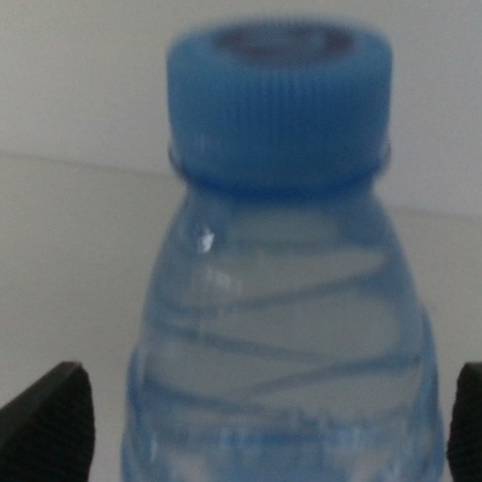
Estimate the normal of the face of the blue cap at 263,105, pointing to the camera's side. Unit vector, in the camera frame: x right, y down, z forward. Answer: (-0.31, 0.48, -0.82)
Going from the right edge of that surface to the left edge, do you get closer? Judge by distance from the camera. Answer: no
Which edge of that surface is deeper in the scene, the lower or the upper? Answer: the lower edge
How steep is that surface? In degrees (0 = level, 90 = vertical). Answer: 87 degrees
